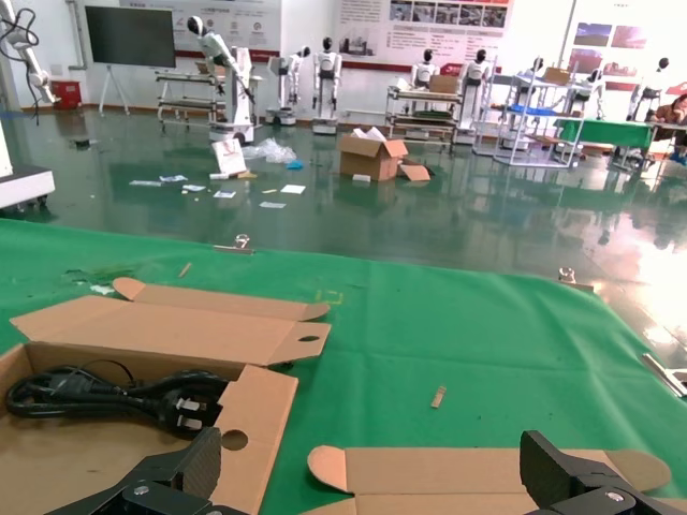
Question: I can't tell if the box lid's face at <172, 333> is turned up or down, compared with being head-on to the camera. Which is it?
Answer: Up.

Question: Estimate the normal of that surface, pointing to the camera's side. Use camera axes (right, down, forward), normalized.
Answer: x=0.11, y=-0.99, z=-0.10

